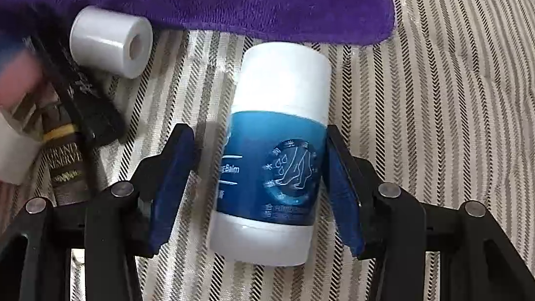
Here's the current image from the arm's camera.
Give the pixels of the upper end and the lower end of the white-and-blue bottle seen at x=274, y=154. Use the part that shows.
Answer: x=290, y=43 and x=255, y=264
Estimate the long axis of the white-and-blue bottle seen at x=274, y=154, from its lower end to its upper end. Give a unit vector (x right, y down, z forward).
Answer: (0.15, -0.99, 0.06)
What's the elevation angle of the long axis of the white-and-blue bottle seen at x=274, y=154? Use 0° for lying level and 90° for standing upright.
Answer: 5 degrees.
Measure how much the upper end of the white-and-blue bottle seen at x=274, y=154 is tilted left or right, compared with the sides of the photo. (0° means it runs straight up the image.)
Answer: Right by 9 degrees.
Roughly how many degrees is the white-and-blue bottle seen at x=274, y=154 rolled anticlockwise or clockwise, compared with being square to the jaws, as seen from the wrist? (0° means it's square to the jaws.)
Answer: Clockwise by 11 degrees.
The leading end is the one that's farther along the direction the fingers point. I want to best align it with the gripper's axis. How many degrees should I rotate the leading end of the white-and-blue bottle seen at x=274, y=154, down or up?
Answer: Turn it down by 54 degrees.
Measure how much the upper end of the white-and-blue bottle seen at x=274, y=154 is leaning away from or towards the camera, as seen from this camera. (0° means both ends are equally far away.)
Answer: Away by 3 degrees.
